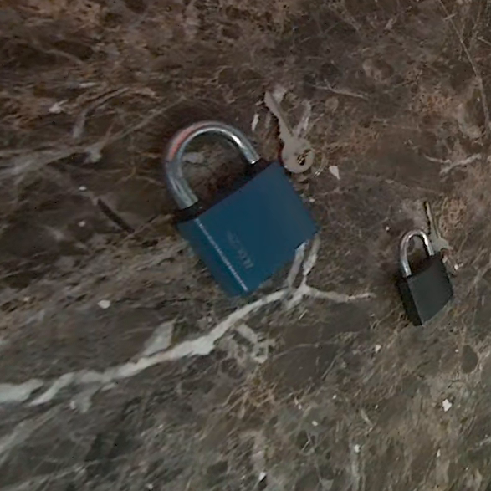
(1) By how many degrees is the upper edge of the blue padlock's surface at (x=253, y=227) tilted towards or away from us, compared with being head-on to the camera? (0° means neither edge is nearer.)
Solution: 6 deg away
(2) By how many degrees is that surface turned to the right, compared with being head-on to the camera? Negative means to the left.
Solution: 34
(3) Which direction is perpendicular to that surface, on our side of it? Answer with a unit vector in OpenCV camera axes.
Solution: x=0.56, y=-0.07, z=-0.83
